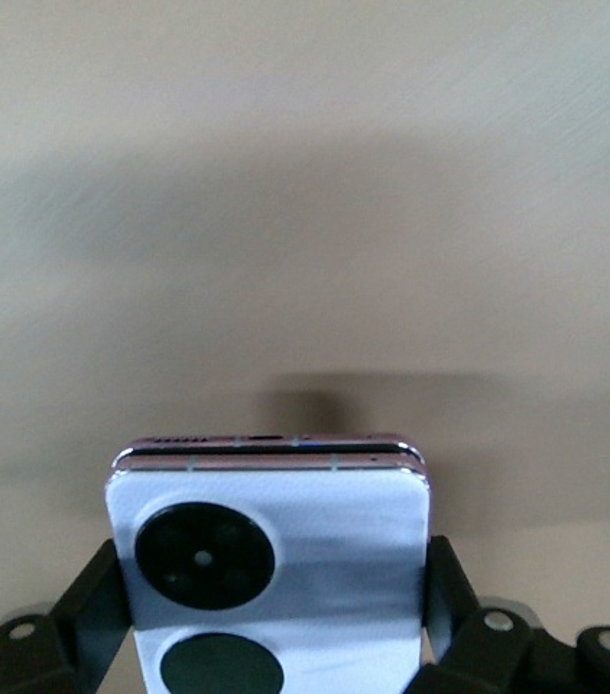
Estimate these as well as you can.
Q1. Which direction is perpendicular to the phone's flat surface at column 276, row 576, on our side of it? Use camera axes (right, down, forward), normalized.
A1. [-0.01, 0.34, -0.94]

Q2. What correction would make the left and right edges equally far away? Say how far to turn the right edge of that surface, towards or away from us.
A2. turn it away from us by 4°

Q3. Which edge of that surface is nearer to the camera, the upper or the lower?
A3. upper

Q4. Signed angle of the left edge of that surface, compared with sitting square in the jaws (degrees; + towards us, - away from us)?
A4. 0

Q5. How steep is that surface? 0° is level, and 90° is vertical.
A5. 8°

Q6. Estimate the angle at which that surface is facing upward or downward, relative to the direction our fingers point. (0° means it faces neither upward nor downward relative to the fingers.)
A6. down by 14°

